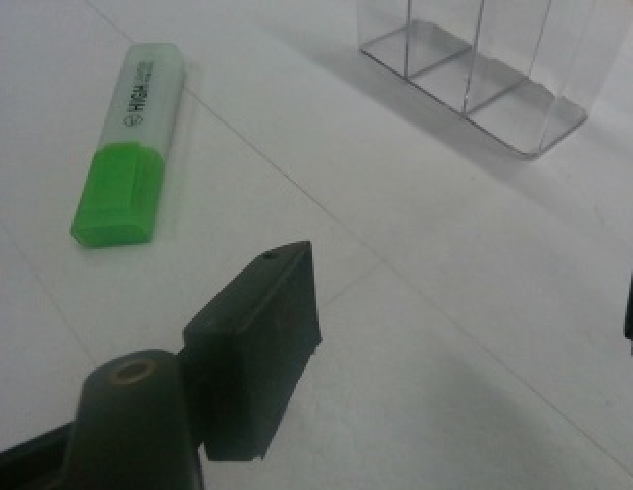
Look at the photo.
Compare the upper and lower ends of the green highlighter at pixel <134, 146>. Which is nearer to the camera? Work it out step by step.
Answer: Ends: upper <163, 41>; lower <105, 249>
Axis, lower to upper (right, down, forward): x=-0.05, y=-0.80, z=0.60
Result: Lower.
